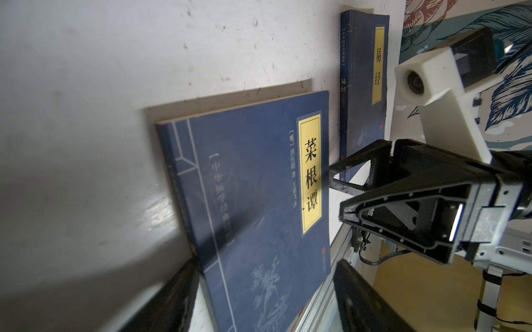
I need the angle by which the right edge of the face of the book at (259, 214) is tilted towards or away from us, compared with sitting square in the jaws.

46° away

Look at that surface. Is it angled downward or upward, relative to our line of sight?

Down

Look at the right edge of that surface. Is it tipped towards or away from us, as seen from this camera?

Away

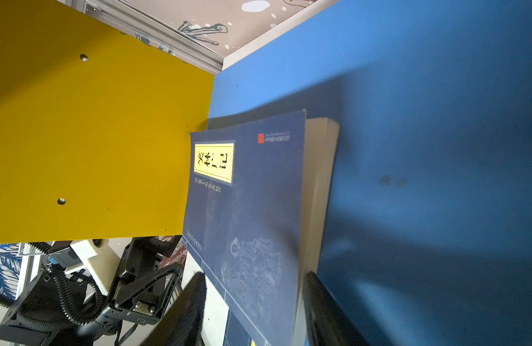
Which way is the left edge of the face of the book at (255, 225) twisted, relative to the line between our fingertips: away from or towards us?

Away

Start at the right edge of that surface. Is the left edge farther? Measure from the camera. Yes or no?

Yes

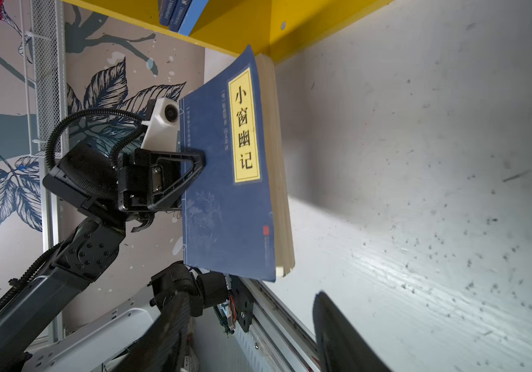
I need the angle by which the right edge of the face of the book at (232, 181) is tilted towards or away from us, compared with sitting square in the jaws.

39° towards

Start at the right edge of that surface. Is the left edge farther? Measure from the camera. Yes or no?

Yes

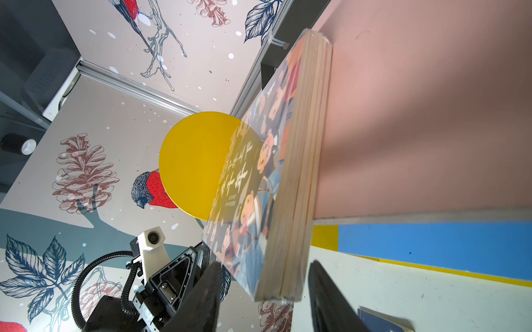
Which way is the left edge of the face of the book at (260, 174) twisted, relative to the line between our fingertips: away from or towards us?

Away

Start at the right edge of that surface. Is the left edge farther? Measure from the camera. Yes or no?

Yes

